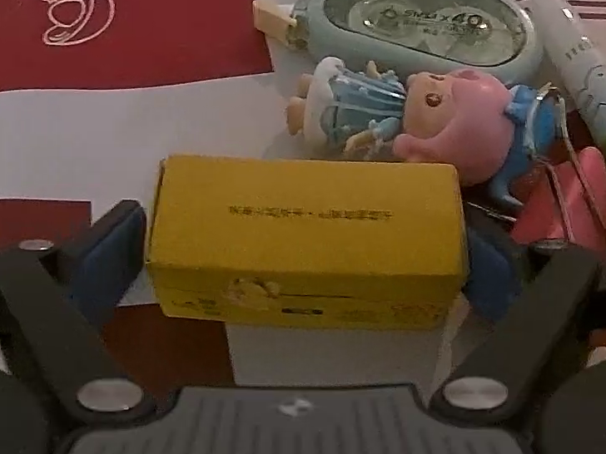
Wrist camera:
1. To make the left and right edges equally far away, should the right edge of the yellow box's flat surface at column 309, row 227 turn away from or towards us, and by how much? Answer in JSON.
{"turn": "towards", "degrees": 2}
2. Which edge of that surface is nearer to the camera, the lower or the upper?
the lower edge
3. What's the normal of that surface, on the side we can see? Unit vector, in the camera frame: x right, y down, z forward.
[0.03, -0.45, -0.89]
